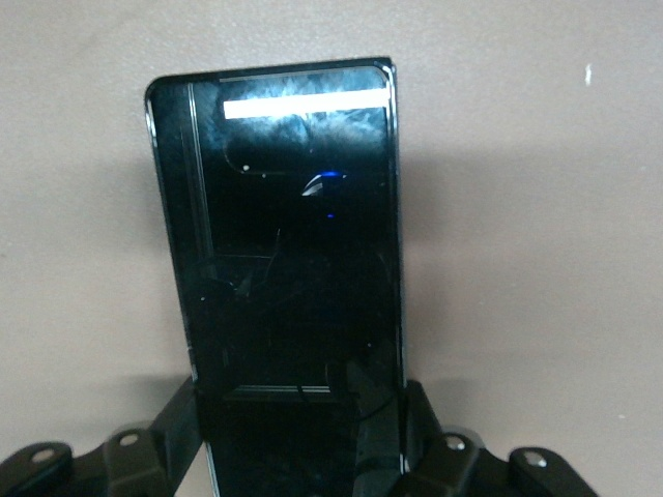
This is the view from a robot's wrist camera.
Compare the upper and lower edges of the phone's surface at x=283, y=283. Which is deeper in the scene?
the lower edge
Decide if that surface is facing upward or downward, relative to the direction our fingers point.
downward
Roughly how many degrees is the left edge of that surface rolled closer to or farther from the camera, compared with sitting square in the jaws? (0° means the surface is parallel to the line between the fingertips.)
farther from the camera by 3 deg
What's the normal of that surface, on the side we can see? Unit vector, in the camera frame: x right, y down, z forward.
[-0.04, 0.25, -0.97]
